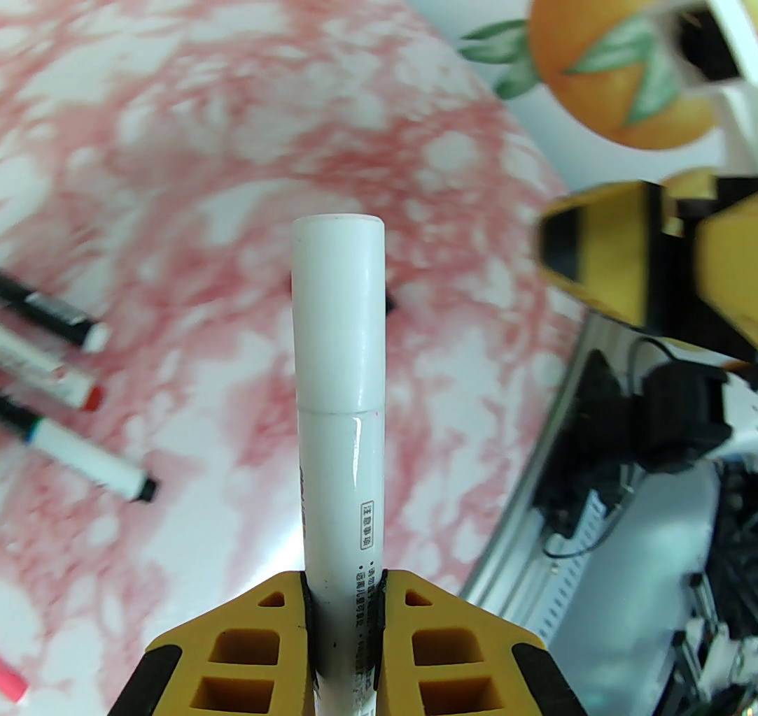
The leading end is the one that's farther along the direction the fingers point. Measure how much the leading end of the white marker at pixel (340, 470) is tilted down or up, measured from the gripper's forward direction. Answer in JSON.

{"direction": "up", "degrees": 70}

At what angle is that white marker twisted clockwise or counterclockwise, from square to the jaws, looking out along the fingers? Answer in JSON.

{"direction": "counterclockwise", "degrees": 1}

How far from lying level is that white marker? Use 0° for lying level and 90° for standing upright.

19°.

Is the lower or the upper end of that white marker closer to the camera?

Upper.

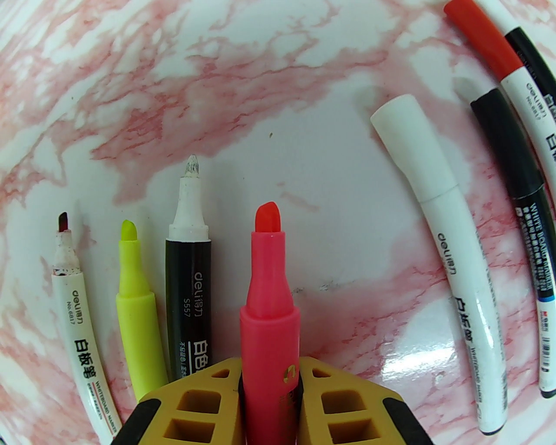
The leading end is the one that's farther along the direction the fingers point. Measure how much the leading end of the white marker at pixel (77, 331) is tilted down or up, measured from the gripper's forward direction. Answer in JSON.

{"direction": "up", "degrees": 61}

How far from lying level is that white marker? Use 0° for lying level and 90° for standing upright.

2°.

